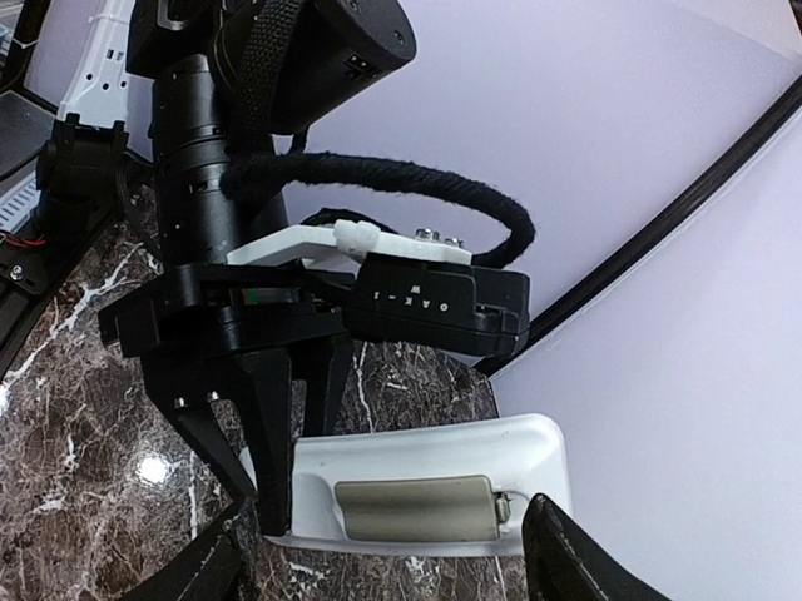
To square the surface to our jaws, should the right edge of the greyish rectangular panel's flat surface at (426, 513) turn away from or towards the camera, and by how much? turn it away from the camera by 25 deg
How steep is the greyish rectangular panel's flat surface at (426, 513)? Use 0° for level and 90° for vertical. 81 deg
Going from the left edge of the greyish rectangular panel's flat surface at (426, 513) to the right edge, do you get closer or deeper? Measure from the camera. closer
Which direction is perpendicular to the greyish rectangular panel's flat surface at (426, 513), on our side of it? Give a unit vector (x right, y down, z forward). (-0.41, -0.01, -0.91)
